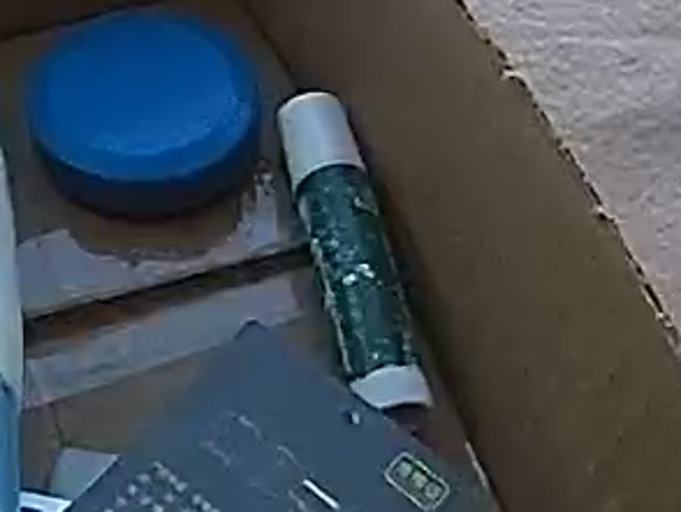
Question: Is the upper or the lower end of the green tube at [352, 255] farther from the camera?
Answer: the upper end

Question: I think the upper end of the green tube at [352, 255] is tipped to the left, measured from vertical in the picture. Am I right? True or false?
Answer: true

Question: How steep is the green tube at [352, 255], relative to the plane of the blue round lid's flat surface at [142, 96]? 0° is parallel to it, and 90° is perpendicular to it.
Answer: 4°

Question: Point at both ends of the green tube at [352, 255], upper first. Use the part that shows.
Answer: [300, 93] and [397, 420]

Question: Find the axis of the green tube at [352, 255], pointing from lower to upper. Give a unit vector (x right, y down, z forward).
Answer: x=-0.25, y=-0.82, z=0.51

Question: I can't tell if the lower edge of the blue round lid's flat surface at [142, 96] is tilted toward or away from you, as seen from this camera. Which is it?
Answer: toward

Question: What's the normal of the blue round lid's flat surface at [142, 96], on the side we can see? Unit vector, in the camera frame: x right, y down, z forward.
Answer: x=0.07, y=-0.60, z=-0.79

